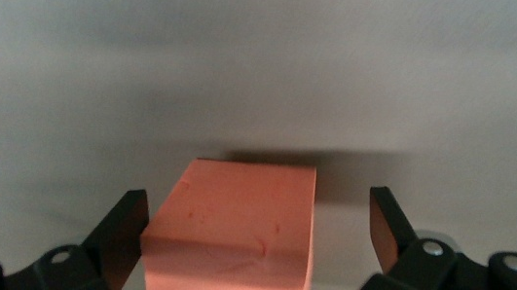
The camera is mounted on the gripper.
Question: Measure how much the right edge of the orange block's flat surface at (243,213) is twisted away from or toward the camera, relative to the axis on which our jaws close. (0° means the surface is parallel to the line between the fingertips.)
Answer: 3 deg away.

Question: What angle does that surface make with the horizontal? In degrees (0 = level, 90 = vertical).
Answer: 89 deg.

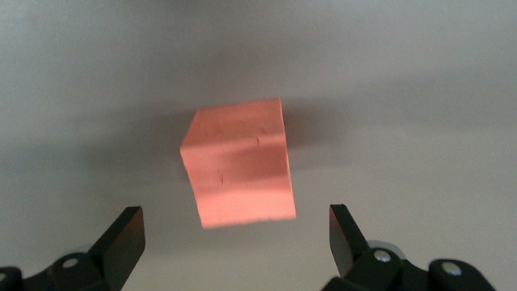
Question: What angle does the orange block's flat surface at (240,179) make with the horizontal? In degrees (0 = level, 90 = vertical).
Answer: 2 deg.

